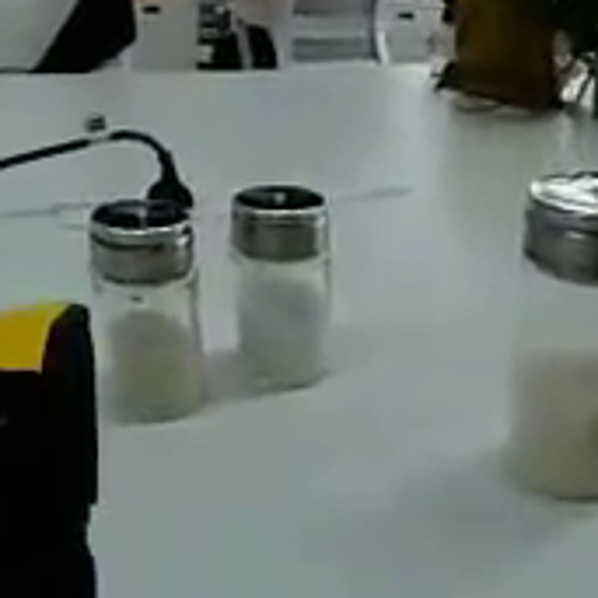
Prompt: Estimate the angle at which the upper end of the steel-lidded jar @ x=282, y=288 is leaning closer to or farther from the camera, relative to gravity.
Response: Farther by 2 degrees.

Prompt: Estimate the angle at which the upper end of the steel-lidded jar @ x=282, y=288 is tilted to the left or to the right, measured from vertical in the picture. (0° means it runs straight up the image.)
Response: Left by 1 degree.

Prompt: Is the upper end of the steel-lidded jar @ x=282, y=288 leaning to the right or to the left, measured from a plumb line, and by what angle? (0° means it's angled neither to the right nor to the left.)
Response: Right by 1 degree.

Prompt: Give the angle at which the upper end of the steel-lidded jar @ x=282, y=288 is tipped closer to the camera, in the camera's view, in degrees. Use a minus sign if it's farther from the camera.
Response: 24

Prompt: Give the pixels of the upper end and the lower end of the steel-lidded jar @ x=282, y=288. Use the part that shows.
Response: x=282, y=186 and x=284, y=389

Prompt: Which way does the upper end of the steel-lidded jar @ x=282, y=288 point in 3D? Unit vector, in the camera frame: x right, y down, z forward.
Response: (0.01, -0.91, -0.41)

